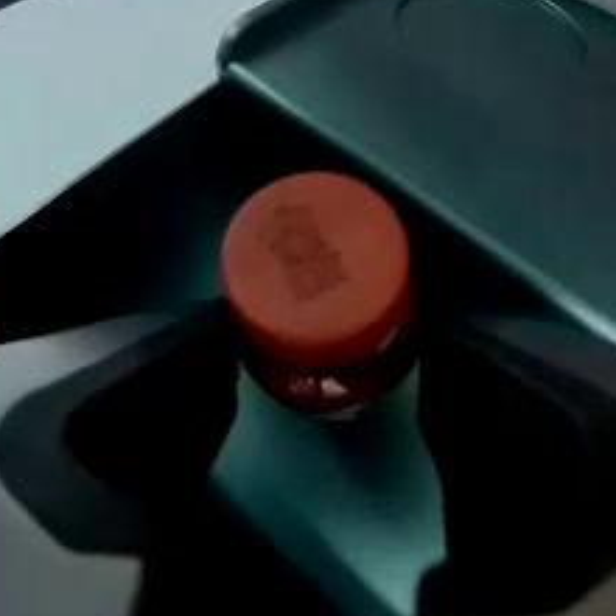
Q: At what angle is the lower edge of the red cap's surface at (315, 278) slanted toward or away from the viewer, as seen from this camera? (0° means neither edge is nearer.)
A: 5° toward
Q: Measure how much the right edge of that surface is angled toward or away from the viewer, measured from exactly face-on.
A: 8° toward
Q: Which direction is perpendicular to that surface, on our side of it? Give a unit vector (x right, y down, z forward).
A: x=-0.15, y=-0.02, z=-0.99
